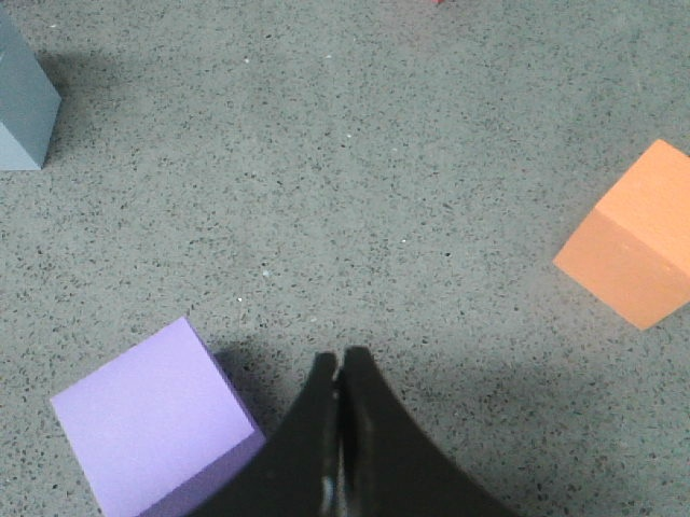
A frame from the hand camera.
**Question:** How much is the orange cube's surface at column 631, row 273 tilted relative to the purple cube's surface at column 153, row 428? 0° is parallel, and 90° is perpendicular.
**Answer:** 90°

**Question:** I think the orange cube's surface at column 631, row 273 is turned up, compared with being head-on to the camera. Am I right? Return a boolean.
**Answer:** False

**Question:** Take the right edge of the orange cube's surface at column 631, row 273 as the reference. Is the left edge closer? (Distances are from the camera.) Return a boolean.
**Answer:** False

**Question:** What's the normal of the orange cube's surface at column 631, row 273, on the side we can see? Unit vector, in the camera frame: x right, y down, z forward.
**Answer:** [-0.71, 0.64, -0.30]

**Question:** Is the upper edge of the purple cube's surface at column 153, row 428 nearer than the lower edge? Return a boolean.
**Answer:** False

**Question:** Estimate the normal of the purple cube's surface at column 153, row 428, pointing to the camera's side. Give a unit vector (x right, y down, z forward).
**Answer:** [0.01, -0.42, -0.91]

